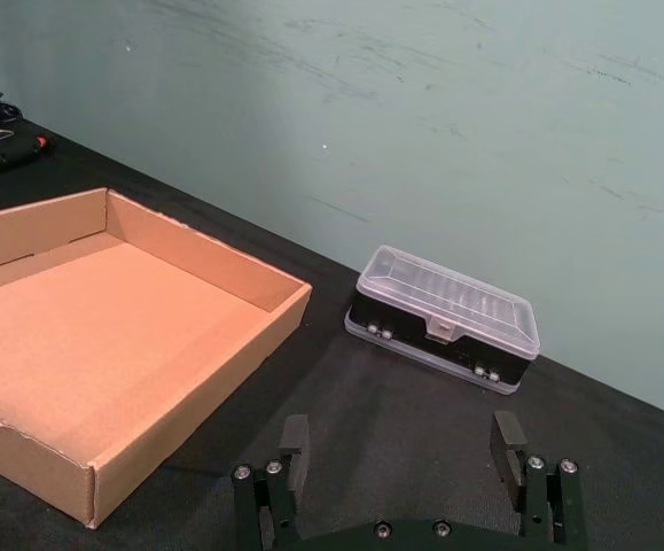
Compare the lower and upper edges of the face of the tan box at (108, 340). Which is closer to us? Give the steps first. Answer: Normal (right, down, forward): [0.28, -0.84, -0.47]
Result: lower
